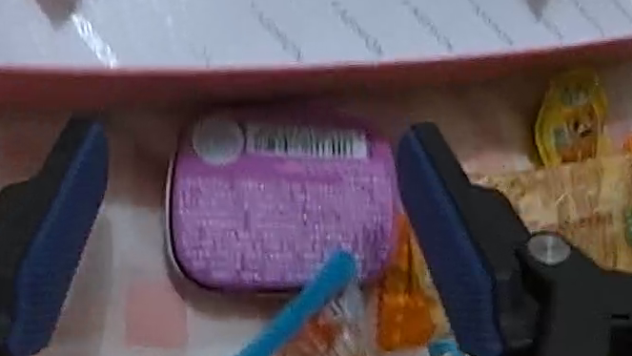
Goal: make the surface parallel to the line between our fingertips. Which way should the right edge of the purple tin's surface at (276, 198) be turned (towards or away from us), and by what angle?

turn it 10 degrees towards us

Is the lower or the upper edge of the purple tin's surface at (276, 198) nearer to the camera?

the lower edge

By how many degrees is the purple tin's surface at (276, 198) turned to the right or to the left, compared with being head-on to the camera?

14 degrees to the right

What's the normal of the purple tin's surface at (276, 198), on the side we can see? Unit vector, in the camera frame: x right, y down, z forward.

(0.29, -0.22, -0.93)

